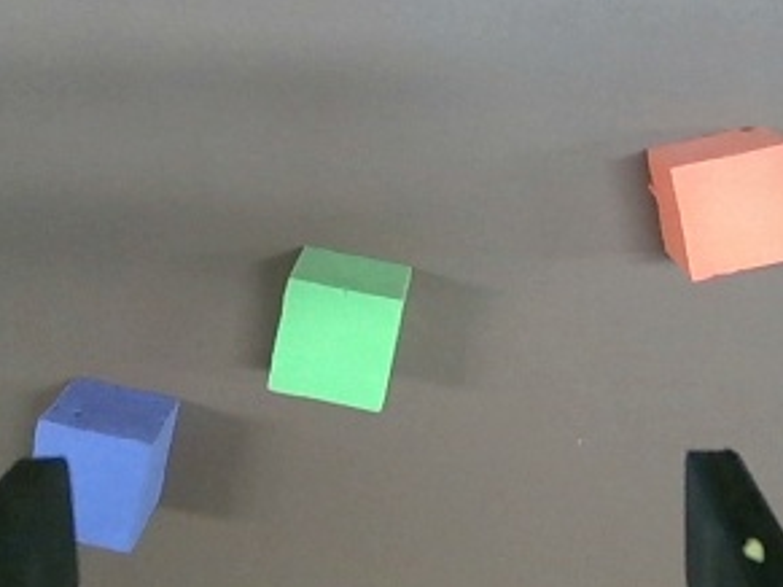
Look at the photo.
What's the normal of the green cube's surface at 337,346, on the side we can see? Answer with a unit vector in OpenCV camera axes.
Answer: [-0.04, 0.29, -0.96]
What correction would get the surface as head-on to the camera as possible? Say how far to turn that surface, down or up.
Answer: Turn it up by 20 degrees.
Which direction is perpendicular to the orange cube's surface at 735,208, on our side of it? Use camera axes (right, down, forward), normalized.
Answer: [-0.06, 0.31, -0.95]
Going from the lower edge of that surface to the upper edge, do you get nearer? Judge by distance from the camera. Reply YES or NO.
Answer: YES
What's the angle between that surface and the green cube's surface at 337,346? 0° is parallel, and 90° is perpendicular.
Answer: 2 degrees.
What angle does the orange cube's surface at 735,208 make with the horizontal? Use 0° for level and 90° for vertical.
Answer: 1 degree.
